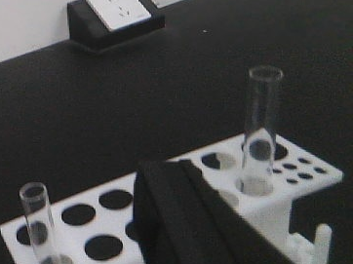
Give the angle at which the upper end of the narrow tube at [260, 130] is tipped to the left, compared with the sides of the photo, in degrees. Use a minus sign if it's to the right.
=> -5
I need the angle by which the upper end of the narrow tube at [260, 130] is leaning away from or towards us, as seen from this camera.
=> towards us by 39 degrees
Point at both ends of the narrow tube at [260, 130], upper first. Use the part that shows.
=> [266, 65] and [254, 195]
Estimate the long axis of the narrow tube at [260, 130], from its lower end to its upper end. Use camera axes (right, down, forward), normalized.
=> (0.00, -0.78, -0.63)
